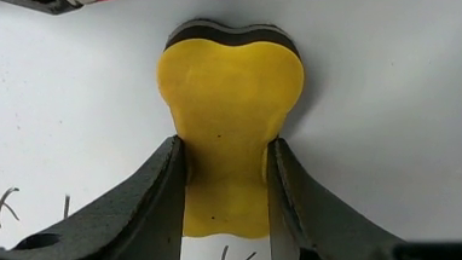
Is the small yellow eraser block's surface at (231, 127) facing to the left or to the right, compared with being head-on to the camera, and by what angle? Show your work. Normal (right, down, forward): (-0.07, 0.47, -0.88)
Result: 5° to the left
